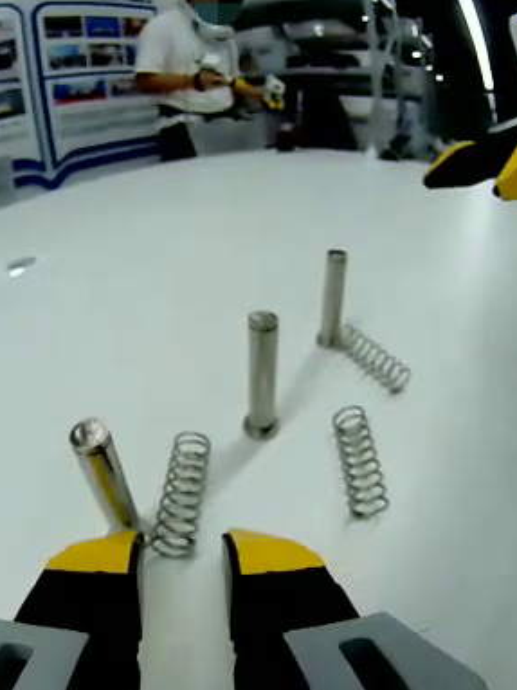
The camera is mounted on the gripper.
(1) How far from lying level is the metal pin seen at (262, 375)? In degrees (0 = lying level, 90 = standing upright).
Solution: 89°
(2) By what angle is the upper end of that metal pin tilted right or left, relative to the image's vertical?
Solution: 1° right
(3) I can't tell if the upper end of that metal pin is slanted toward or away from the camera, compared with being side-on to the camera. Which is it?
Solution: Toward
